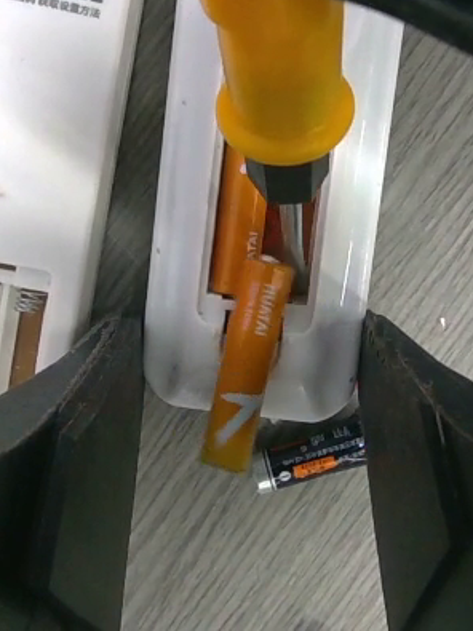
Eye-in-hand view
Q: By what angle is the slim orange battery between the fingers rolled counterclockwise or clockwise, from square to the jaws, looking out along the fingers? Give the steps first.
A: Ends: upper (269, 256); lower (224, 469)
Axis, lower to upper (right, down, forward): [0.20, -0.95, -0.24]
Fingers: [0.02, -0.83, 0.56]
Result: 16 degrees clockwise.
